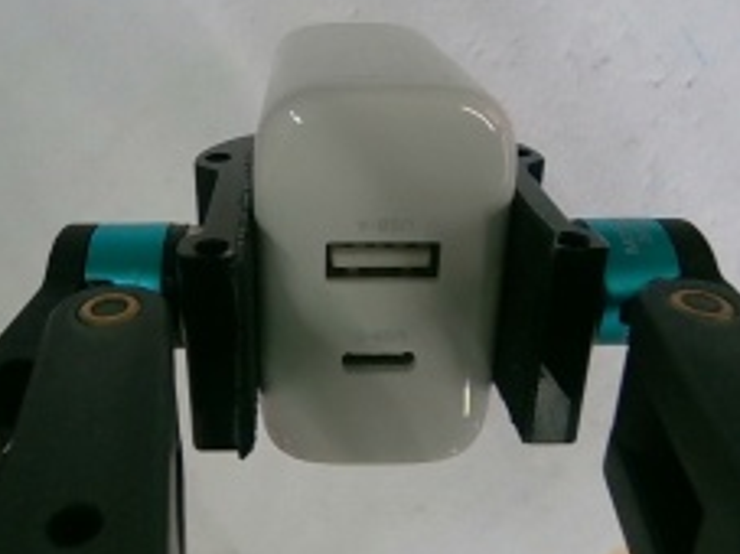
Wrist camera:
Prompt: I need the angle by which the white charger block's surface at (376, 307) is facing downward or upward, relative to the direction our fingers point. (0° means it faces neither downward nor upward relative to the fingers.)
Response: upward by 1°

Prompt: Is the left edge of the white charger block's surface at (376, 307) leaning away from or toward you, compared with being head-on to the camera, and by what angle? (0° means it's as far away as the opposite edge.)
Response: toward me by 7°

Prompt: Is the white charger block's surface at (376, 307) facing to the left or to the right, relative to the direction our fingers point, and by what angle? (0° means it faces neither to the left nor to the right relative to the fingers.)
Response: 0°

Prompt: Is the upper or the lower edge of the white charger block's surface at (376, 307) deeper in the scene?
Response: the lower edge

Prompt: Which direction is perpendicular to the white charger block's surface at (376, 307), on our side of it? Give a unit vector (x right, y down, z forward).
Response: (0.10, 0.39, -0.91)

